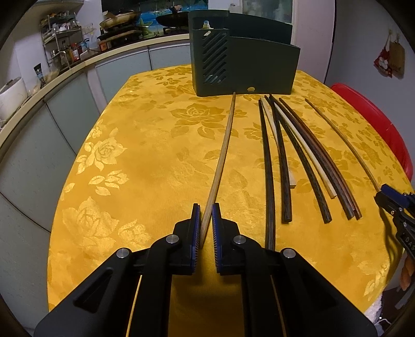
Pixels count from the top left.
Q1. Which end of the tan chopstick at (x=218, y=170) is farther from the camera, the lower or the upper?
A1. upper

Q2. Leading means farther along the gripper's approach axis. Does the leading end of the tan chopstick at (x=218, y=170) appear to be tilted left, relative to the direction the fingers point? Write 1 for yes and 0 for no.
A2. 0

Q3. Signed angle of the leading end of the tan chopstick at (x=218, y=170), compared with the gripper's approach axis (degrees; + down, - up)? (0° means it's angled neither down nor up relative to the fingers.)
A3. -36

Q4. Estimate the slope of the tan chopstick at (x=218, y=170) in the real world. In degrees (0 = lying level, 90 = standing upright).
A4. 0°

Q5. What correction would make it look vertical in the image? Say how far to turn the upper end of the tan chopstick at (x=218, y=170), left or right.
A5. turn it left by 14°

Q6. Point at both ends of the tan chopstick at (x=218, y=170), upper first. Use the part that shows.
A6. (x=236, y=92) and (x=198, y=248)

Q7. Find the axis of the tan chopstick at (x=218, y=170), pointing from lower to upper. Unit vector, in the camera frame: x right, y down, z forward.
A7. (0.23, -0.75, 0.62)

